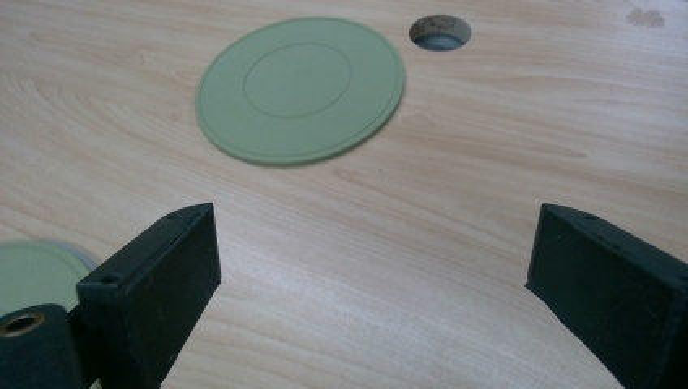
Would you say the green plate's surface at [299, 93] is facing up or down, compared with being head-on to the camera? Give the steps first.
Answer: Normal (right, down, forward): (-0.10, -0.52, -0.85)
Result: Up.
